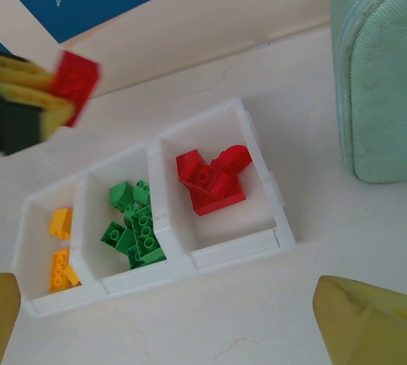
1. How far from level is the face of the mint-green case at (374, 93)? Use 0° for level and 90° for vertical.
89°
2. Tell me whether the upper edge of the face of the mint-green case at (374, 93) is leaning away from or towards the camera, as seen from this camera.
towards
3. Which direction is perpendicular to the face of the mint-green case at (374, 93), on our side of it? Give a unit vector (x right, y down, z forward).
(-0.14, 0.89, -0.43)
